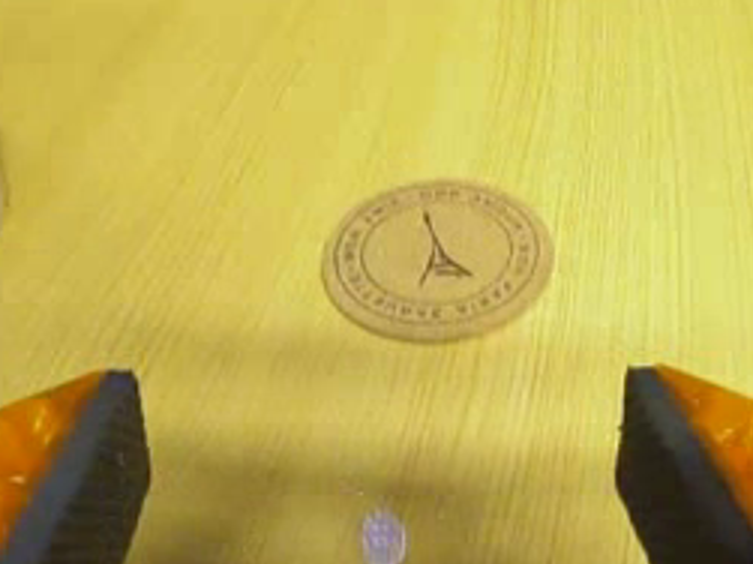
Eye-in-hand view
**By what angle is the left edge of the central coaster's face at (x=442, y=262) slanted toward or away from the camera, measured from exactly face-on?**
Away from the camera by 3 deg

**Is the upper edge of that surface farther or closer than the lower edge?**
Farther

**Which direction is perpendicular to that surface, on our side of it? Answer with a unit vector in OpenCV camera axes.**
[-0.08, -0.57, -0.81]

